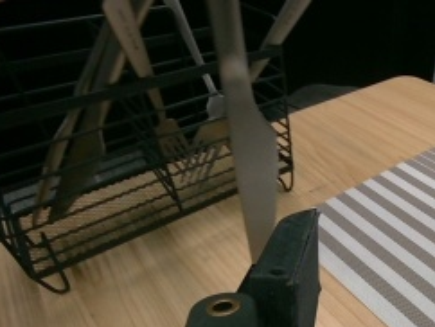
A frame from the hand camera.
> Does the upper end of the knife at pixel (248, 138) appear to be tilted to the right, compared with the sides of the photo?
no
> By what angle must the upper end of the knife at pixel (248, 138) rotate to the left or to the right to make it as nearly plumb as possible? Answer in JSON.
{"turn": "left", "degrees": 2}
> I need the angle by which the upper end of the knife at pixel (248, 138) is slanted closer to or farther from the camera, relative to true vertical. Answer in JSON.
{"direction": "farther", "degrees": 2}
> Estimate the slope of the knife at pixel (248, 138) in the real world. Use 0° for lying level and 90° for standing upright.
87°
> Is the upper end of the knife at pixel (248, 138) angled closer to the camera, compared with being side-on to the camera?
yes
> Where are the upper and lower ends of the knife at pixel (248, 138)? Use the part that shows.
(226, 0) and (268, 259)
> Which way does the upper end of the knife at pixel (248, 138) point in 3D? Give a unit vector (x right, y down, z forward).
(-0.17, -0.86, -0.47)
